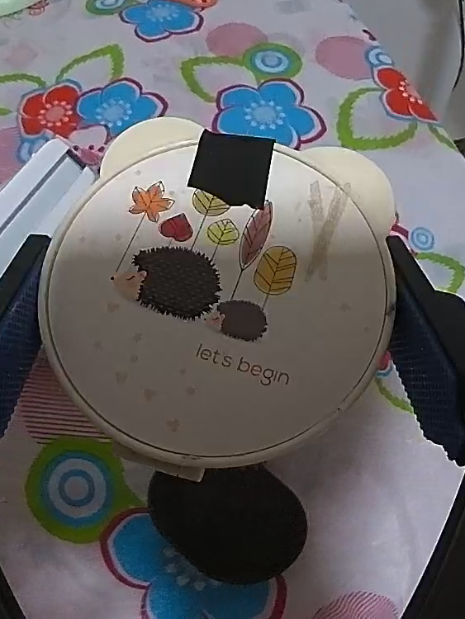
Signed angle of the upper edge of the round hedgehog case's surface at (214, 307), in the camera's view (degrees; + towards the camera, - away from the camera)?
-17
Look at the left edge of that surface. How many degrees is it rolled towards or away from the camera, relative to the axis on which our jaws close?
5° away from the camera
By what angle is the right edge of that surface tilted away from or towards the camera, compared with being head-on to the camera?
5° towards the camera
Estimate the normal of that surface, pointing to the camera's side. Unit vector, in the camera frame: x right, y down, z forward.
[-0.05, -0.30, -0.95]
